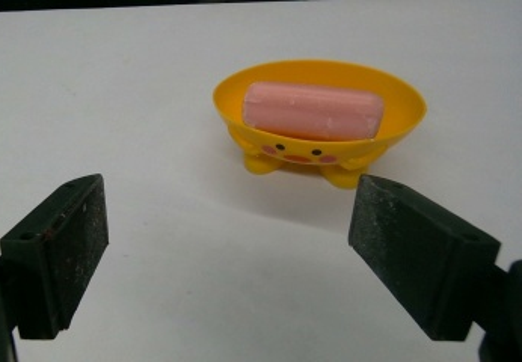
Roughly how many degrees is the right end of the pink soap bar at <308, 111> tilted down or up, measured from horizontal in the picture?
down by 6°
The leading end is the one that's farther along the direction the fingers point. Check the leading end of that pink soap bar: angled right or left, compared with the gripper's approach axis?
left
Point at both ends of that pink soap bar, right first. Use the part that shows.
<381, 119> and <243, 104>
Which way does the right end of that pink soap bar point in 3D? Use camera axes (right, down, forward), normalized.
x=0.97, y=0.18, z=-0.16
